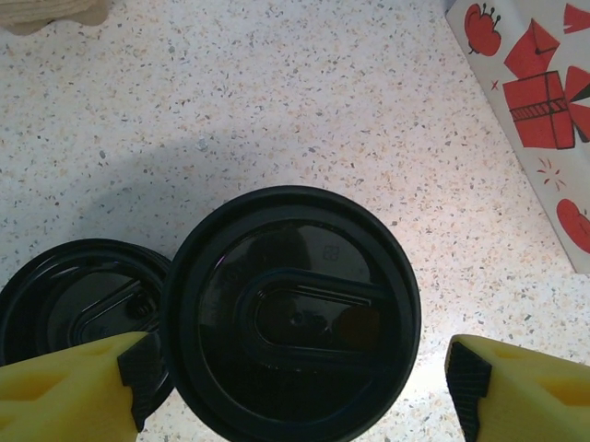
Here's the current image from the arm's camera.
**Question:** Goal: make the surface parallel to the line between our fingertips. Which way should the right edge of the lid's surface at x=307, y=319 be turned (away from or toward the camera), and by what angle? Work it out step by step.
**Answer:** Normal (right, down, forward): (0.06, -0.08, -0.99)
Line between the fingertips: (1.00, 0.00, -0.02)
Result: turn it toward the camera by 5°

